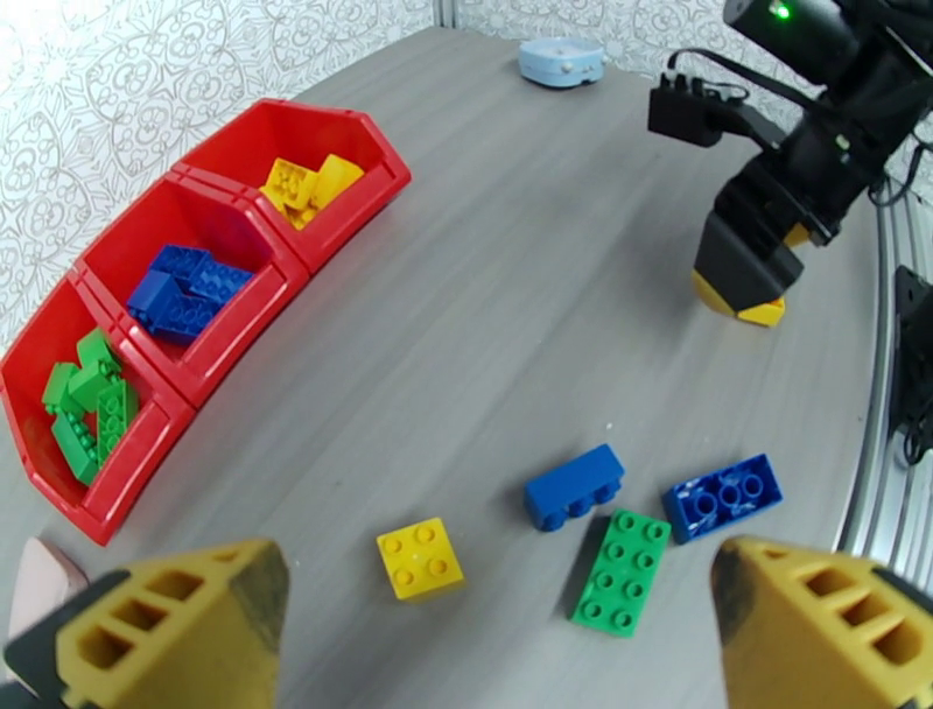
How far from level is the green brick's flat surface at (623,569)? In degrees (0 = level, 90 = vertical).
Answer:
0 degrees
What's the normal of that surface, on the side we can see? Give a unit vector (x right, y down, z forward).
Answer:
(-0.07, -0.54, -0.84)
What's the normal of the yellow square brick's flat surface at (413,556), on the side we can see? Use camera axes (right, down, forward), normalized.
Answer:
(-0.09, -0.51, -0.85)
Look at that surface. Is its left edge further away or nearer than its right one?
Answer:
further away
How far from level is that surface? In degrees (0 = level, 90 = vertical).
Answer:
2 degrees
